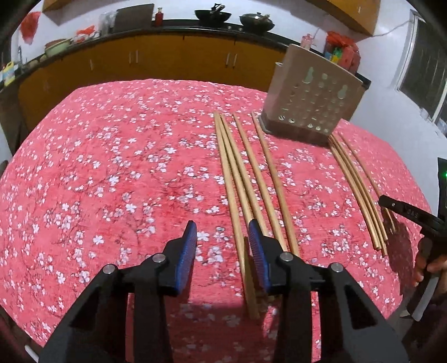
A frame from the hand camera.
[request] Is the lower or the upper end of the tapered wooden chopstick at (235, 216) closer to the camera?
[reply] Lower
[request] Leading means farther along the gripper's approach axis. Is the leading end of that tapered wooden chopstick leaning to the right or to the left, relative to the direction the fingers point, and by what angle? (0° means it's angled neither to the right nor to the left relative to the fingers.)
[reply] Left by 10°
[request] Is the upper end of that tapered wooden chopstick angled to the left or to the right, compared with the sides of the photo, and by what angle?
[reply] Left by 11°
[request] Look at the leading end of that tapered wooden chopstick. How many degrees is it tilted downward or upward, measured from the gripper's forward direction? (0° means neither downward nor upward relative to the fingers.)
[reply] Up by 37°
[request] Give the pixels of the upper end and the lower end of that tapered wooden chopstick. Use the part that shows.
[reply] (214, 112) and (254, 319)
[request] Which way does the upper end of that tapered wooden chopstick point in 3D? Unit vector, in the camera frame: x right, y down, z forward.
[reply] (-0.14, -0.79, 0.60)
